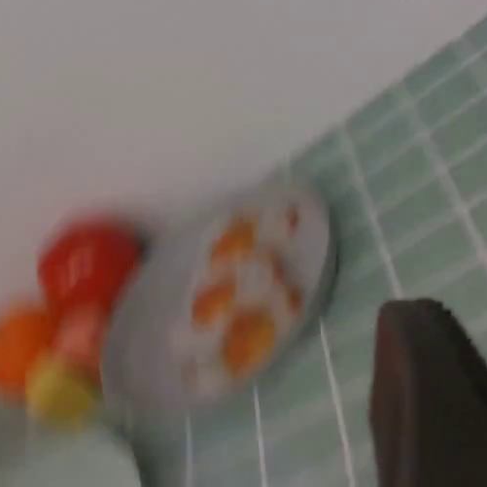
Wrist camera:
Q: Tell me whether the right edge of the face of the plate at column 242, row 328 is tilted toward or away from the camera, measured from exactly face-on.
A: toward
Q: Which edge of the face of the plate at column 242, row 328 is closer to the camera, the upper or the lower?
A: lower
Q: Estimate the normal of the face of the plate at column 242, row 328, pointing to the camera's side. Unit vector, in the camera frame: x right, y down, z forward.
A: (-0.67, -0.55, -0.49)
